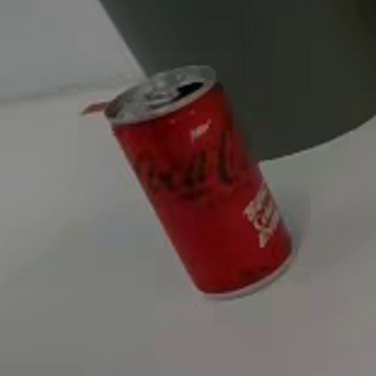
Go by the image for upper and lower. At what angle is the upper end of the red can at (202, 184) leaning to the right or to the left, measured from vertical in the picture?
left by 25 degrees

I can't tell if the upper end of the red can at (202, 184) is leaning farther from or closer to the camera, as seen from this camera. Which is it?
closer

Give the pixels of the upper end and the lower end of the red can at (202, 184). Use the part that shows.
(151, 76) and (252, 288)

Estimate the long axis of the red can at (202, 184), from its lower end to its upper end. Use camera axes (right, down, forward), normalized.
(-0.38, -0.85, -0.37)

